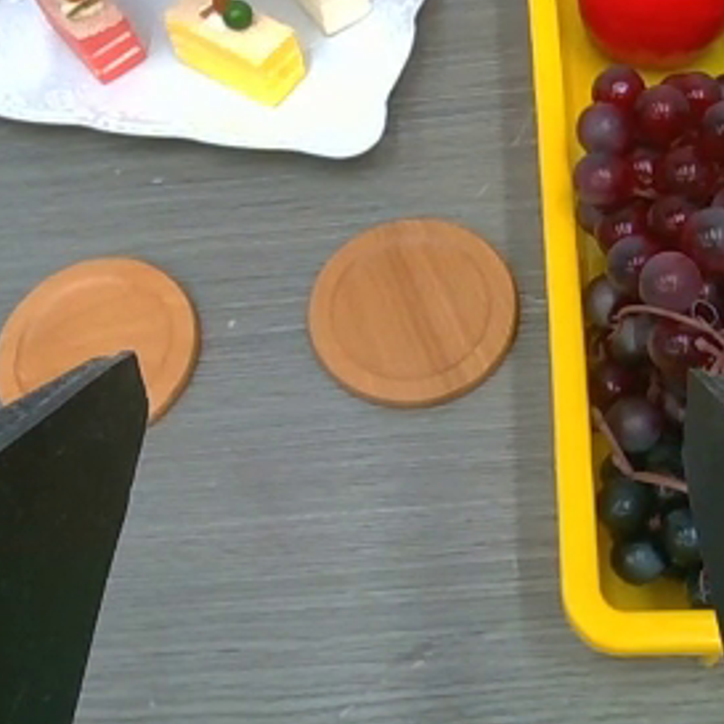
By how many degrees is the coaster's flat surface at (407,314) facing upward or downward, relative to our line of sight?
Up by 28°
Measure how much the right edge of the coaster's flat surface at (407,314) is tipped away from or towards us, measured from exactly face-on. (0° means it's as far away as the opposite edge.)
Towards by 7°
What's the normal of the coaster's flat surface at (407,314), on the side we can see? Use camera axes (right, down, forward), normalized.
[-0.15, -0.43, -0.89]
